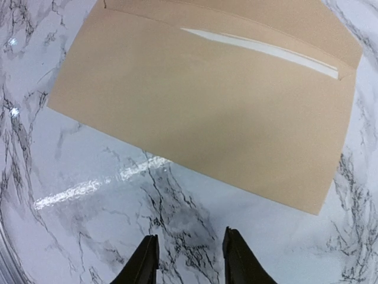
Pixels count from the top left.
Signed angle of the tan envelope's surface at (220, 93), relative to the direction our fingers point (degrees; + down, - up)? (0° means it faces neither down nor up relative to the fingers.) -28
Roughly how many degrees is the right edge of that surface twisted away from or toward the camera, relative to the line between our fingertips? 8° toward.
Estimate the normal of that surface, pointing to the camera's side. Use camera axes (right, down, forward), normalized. [-0.11, -0.02, -0.99]
